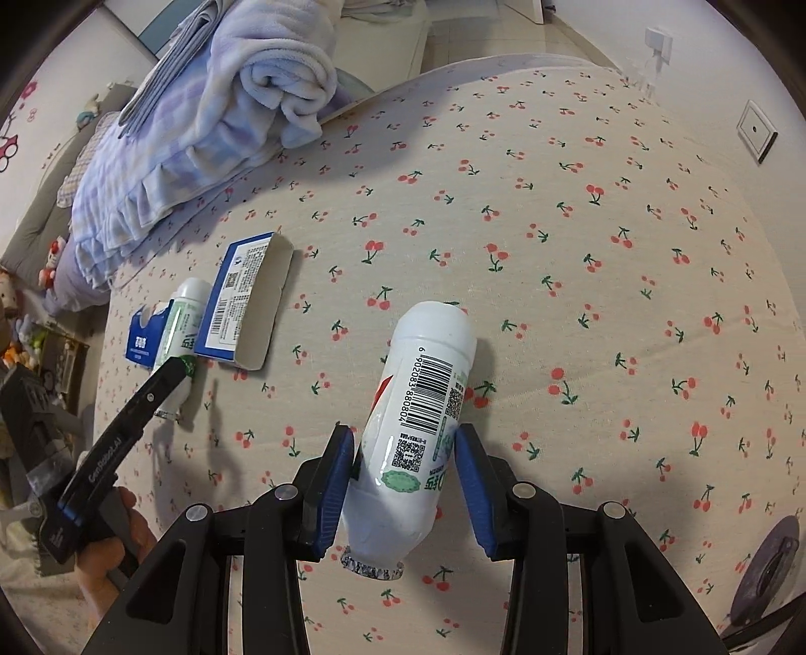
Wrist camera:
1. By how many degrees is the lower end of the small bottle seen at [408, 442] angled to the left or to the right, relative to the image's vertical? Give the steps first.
Ends: lower [368, 577]; upper [446, 303]
Result: 16 degrees to the left
